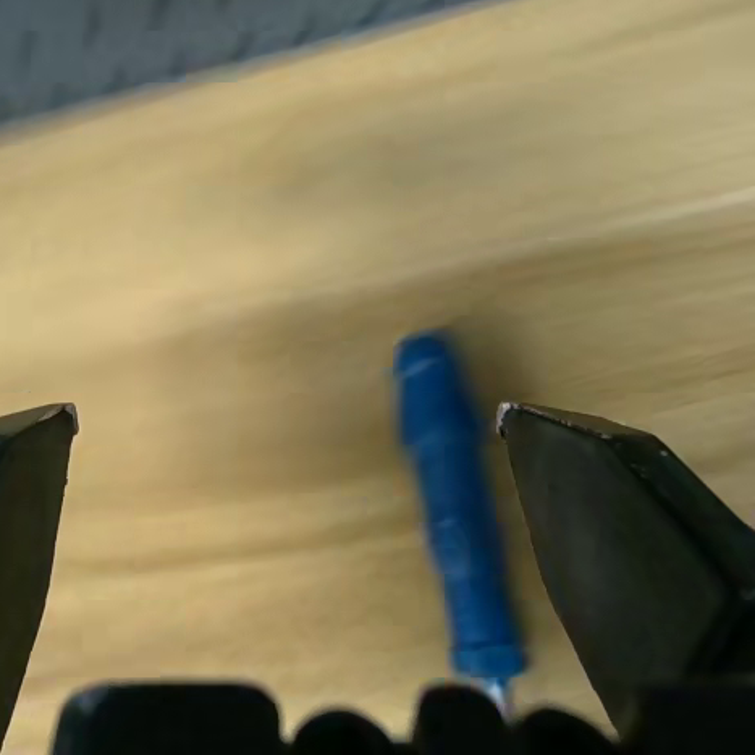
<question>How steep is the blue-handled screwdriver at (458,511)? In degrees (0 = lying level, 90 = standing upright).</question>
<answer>4 degrees</answer>
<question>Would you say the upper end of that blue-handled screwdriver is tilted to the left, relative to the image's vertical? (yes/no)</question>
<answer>yes</answer>
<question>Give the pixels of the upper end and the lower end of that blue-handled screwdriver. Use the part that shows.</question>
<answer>(421,334) and (499,714)</answer>
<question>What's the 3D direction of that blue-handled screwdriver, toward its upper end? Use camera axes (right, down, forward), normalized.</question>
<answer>x=-0.17, y=-0.95, z=0.28</answer>
